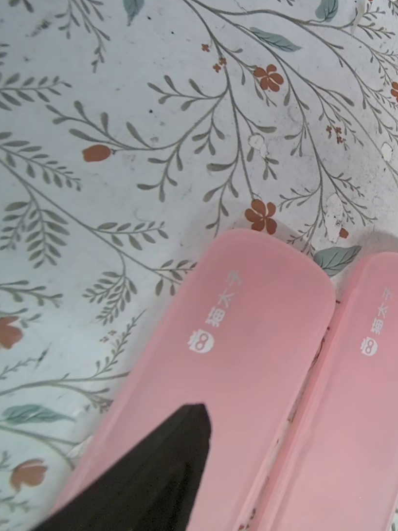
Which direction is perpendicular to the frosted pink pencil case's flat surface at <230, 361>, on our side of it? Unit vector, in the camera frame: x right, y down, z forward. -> x=0.03, y=0.05, z=-1.00
